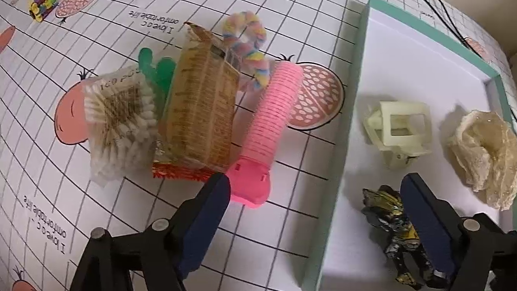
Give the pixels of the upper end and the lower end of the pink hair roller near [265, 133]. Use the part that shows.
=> [292, 62] and [241, 204]
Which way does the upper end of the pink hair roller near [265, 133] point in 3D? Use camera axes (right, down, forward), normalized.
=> [0.32, -0.87, 0.37]
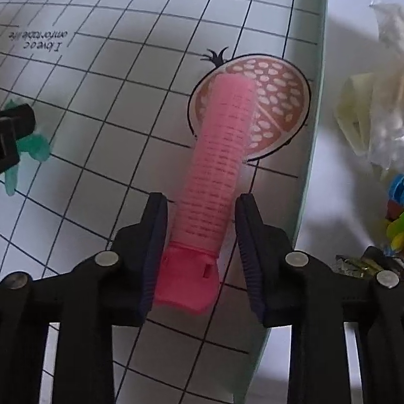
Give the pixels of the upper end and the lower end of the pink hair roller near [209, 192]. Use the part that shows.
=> [237, 74] and [178, 309]
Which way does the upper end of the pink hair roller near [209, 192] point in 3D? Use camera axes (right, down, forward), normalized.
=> [0.24, -0.94, 0.23]
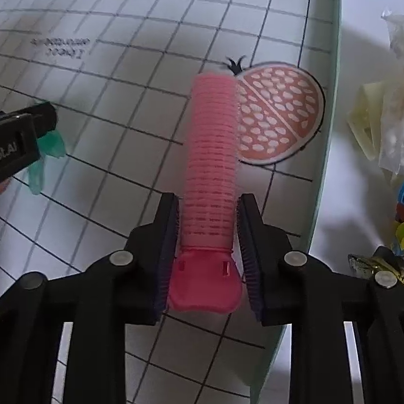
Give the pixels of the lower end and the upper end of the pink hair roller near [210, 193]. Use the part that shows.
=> [204, 312] and [215, 73]
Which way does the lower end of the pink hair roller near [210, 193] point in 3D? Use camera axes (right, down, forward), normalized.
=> [-0.05, 0.98, -0.21]
